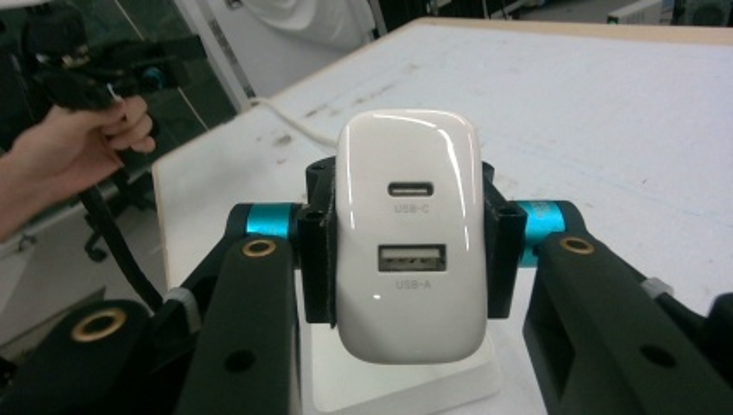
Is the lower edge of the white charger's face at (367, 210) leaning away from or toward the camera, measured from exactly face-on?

toward

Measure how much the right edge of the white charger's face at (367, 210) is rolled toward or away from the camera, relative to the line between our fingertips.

4 degrees toward

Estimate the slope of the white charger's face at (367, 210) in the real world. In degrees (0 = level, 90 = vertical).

44 degrees

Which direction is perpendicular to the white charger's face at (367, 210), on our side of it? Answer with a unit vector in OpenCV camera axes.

[-0.06, -0.16, -0.98]

